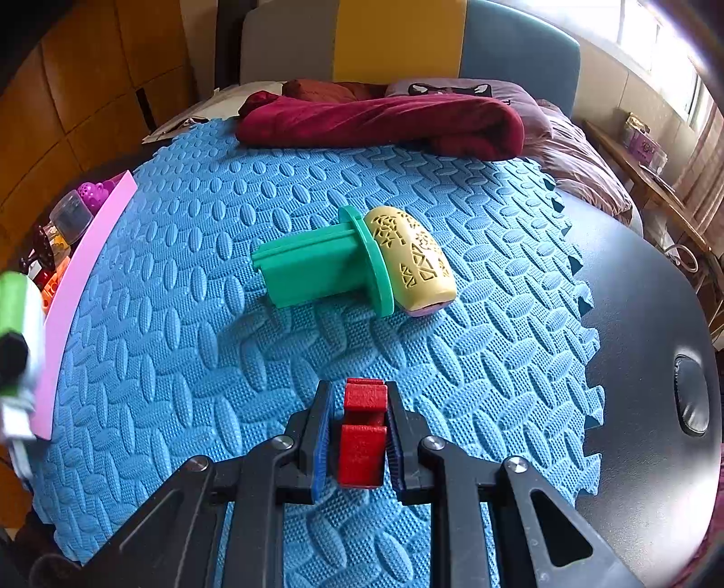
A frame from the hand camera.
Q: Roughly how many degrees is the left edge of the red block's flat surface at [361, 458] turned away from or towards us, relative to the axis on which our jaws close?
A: 1° towards us
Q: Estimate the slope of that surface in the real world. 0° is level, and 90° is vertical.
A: 23°
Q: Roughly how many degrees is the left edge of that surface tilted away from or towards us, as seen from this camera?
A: 3° towards us
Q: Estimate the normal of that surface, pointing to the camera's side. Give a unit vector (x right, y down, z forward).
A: (0.05, -0.21, -0.98)
